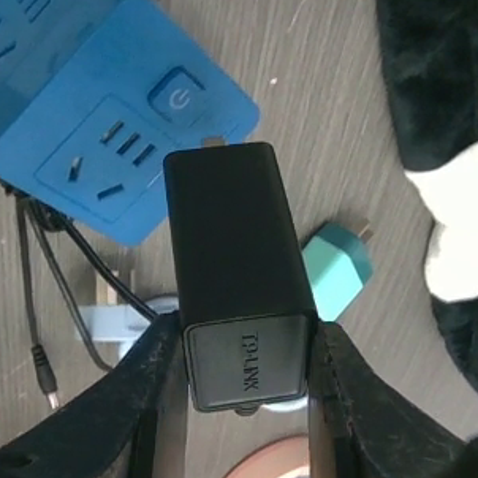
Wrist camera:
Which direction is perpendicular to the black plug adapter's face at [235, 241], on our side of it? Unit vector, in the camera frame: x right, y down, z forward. x=0.01, y=-0.68, z=-0.73
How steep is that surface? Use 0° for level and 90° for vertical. 86 degrees
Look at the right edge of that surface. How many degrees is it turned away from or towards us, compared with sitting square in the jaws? away from us by 1 degree
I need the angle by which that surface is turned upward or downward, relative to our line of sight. upward by 43 degrees
